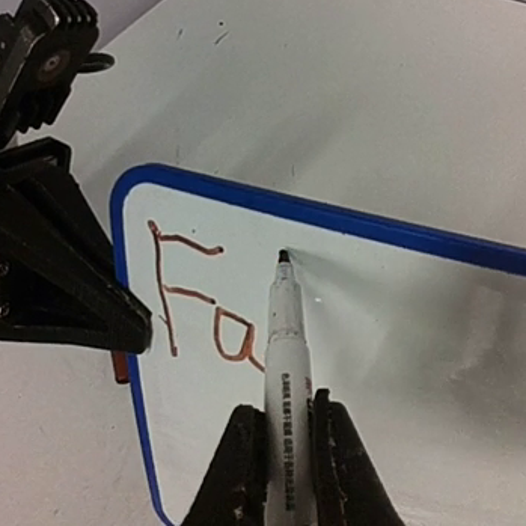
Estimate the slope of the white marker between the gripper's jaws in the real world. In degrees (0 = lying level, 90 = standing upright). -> 28 deg.
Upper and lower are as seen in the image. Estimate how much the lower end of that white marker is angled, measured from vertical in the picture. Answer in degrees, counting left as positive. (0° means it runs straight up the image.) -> -1
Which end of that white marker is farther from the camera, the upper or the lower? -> Upper.
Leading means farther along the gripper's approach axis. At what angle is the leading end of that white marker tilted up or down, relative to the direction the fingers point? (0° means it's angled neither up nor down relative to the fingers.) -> 7 deg down.
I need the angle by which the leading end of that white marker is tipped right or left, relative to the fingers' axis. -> 0 deg.
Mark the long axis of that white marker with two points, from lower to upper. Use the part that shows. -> 289,525 and 285,250
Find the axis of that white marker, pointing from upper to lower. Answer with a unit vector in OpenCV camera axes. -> x=-0.03, y=0.50, z=-0.87
